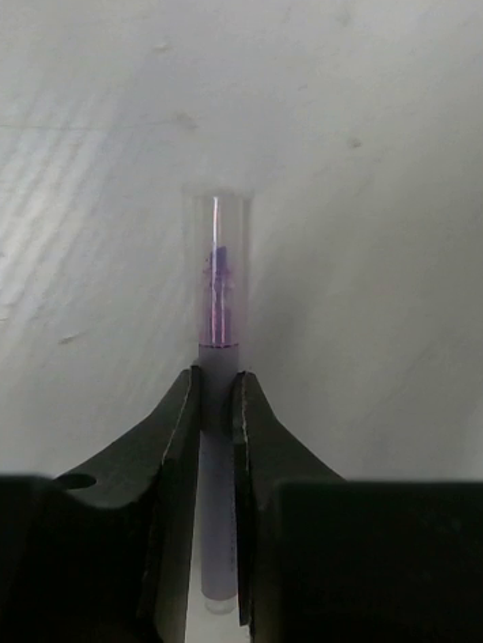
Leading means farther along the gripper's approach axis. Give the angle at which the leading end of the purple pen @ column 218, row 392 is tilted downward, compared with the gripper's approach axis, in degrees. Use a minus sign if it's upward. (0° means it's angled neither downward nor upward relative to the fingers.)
-49
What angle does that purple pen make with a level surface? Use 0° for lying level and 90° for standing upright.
2°
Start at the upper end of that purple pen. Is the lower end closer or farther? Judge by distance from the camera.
farther
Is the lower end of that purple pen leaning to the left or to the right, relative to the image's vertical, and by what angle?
1° left
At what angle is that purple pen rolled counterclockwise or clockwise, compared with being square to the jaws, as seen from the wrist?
2° CW
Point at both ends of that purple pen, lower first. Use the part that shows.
column 214, row 612 and column 223, row 192
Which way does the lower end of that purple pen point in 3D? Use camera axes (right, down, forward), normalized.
[-0.03, 0.99, 0.16]
